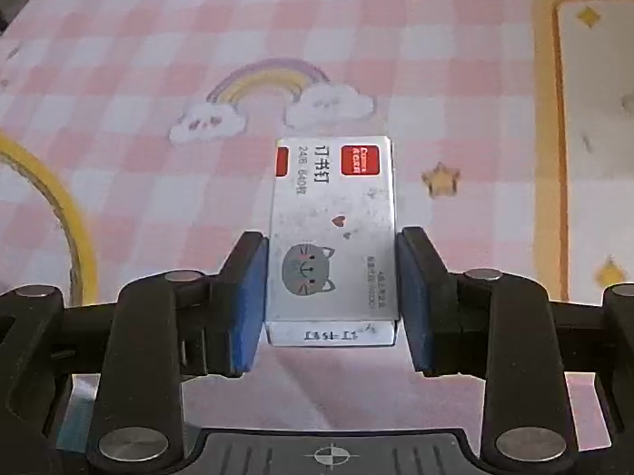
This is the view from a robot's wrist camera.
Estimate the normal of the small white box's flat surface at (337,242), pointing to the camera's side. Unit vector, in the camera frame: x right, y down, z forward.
(-0.06, -0.53, -0.85)
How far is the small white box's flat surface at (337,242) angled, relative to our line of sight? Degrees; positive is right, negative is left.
-3
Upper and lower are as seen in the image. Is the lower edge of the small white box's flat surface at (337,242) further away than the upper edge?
no
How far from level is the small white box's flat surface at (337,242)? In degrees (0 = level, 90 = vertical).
8 degrees
